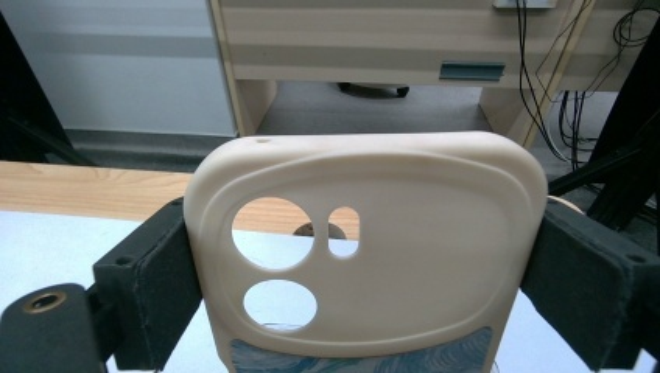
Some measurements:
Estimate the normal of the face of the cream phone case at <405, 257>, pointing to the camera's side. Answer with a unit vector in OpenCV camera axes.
(0.01, 0.39, -0.92)
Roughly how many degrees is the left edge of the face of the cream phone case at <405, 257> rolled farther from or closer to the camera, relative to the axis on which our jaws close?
0 degrees.
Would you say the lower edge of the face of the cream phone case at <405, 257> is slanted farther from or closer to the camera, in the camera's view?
Farther from the camera.
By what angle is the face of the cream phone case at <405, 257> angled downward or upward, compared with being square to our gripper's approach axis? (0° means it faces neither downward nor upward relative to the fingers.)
Downward by 5 degrees.
